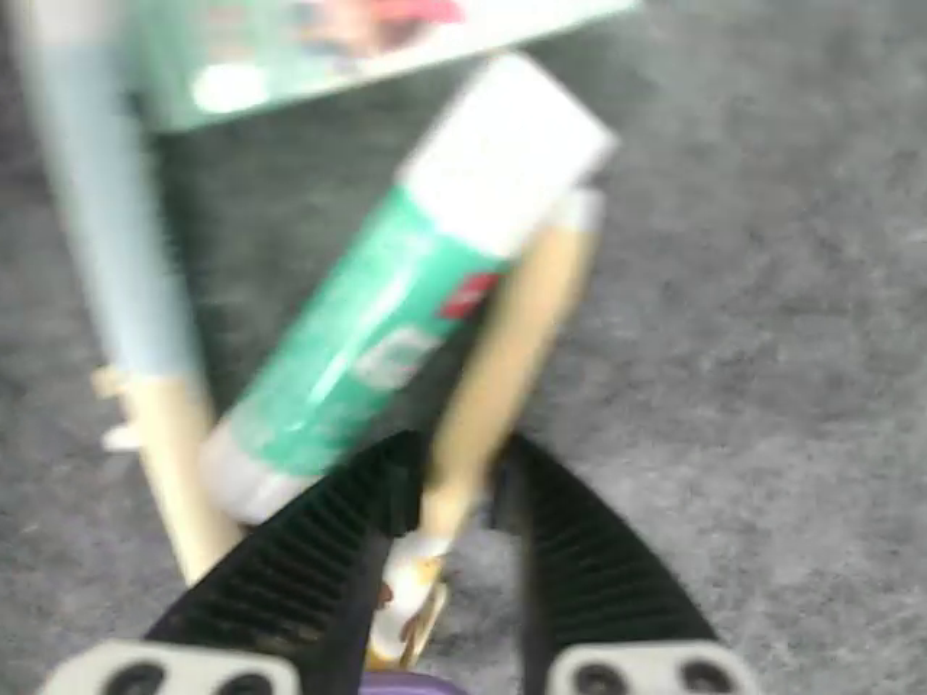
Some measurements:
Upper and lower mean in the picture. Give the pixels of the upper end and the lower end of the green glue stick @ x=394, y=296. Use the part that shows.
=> x=556, y=82 and x=229, y=513
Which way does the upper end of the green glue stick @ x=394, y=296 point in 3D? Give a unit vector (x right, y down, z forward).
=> (0.60, -0.71, -0.37)
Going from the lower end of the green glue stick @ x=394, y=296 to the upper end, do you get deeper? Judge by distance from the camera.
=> nope
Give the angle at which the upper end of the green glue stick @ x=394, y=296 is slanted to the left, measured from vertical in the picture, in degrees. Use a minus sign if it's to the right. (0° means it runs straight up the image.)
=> -37
